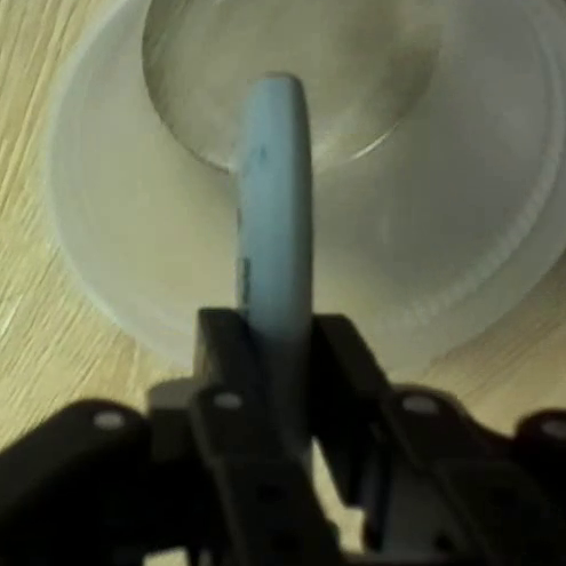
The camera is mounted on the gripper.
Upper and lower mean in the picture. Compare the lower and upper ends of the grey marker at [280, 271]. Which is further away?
The upper end
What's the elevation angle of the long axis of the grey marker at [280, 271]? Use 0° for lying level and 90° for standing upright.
44°
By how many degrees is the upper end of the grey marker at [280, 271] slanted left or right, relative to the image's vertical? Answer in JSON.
{"direction": "left", "degrees": 2}
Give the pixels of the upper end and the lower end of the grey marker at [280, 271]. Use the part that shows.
[273, 75] and [288, 466]
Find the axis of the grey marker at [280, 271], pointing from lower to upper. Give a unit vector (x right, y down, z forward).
[-0.04, -0.99, 0.17]
